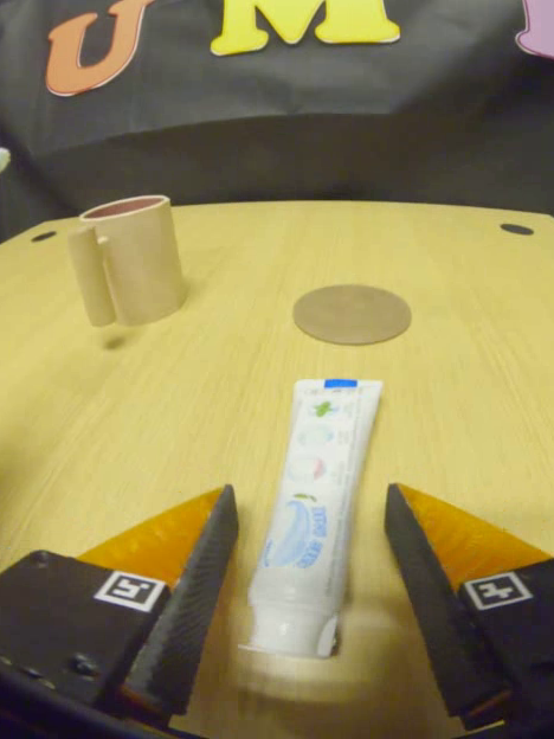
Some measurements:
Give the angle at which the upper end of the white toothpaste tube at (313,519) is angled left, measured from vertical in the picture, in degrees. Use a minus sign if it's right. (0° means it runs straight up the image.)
-11
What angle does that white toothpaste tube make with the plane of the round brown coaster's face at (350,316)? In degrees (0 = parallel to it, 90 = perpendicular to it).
1°
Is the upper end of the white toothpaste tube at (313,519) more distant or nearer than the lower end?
More distant
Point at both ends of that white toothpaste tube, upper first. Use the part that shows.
(339,376) and (283,654)
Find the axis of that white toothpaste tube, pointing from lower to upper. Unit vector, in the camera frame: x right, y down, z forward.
[0.23, -0.67, 0.70]
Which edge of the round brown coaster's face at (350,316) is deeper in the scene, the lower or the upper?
Upper
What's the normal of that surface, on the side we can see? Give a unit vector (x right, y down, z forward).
[-0.07, -0.74, -0.67]
